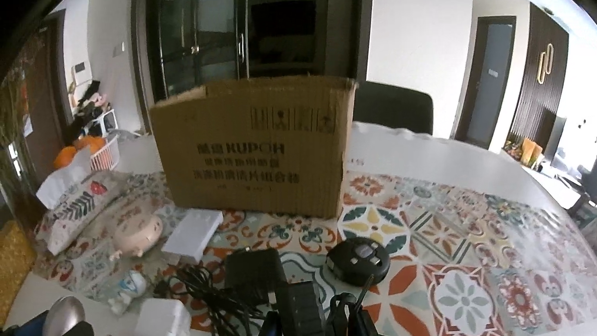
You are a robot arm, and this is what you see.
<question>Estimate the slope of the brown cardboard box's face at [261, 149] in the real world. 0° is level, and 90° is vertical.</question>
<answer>90 degrees.</answer>
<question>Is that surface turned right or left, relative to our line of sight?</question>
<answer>Left.</answer>
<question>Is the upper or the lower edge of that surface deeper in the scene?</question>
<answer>Lower.</answer>
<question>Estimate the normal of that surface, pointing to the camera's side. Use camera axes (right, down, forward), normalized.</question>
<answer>x=-0.21, y=0.46, z=-0.87</answer>
